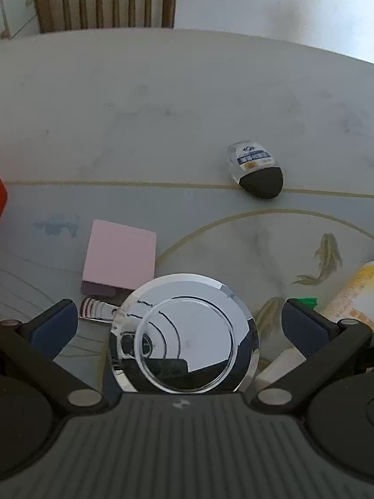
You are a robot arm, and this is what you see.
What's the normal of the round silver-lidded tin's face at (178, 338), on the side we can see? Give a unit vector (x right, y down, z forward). x=0.08, y=-0.42, z=-0.90
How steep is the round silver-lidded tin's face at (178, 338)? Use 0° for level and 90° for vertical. 4 degrees
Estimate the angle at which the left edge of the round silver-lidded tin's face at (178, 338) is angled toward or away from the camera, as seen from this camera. toward the camera by 3 degrees
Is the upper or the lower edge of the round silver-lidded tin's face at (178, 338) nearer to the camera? the lower edge
